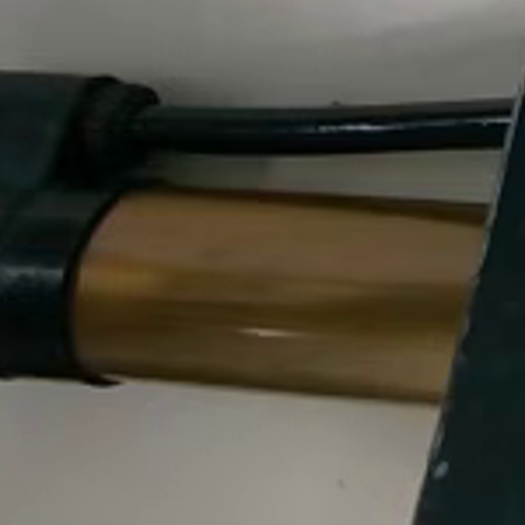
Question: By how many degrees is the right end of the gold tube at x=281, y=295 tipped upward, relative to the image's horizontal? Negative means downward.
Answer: -3

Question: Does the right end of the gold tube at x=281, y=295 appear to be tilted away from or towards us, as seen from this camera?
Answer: towards

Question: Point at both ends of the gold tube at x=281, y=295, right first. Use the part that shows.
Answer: x=472, y=305 and x=76, y=284

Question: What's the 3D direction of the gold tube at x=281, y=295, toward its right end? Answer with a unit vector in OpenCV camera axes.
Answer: (0.84, 0.09, -0.54)

